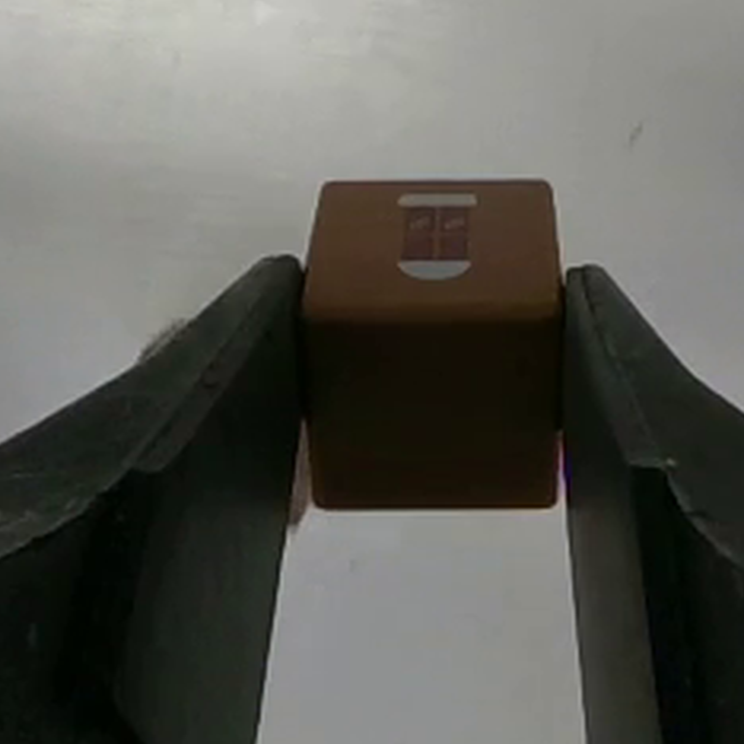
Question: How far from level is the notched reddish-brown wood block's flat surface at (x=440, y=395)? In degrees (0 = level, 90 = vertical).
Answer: 14°

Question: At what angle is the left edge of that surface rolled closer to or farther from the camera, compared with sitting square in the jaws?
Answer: 1° farther from the camera

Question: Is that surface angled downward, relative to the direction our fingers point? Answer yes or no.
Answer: no

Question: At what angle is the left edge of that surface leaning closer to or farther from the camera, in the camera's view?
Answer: 3° farther from the camera

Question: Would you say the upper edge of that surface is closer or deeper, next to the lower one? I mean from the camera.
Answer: closer

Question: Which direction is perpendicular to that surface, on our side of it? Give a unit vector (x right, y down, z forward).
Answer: x=-0.10, y=0.53, z=-0.84

